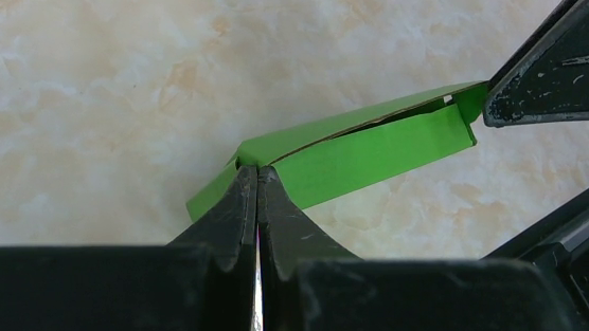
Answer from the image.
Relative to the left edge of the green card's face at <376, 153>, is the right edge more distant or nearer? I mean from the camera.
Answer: More distant.
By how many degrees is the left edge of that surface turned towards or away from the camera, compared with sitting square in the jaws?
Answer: 22 degrees towards.
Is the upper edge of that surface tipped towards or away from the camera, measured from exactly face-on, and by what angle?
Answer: 2 degrees away.
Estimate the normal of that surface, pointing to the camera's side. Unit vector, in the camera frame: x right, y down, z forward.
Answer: x=0.45, y=0.00, z=-0.89
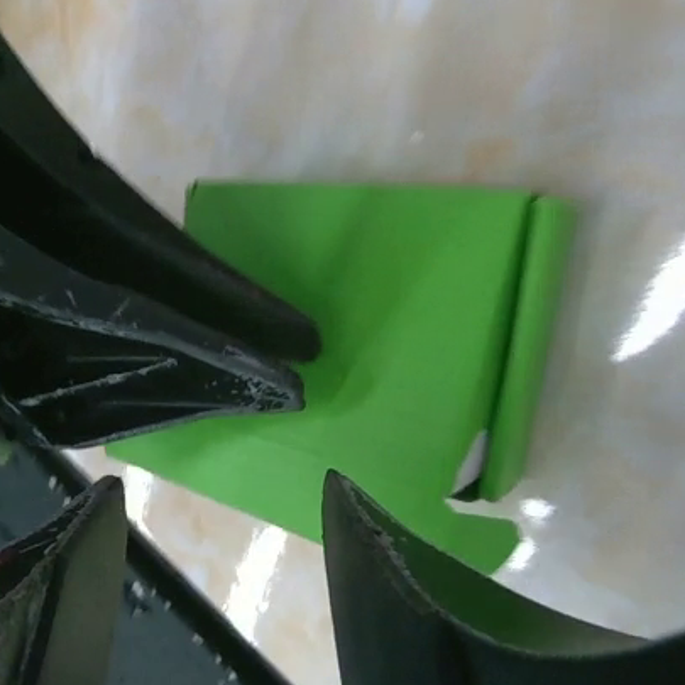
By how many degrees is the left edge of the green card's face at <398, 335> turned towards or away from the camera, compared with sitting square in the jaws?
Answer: 40 degrees away.
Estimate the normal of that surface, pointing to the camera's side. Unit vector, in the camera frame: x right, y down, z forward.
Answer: x=-0.52, y=-0.05, z=-0.86
